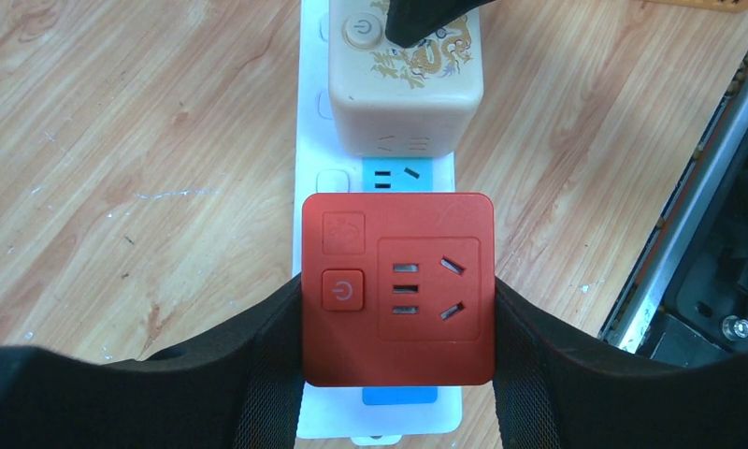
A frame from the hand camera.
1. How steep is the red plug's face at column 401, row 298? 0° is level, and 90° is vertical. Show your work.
Normal (right, down, forward): [-0.05, -0.09, -1.00]
Up: [0.01, -0.16, -0.99]
Result: 5 deg
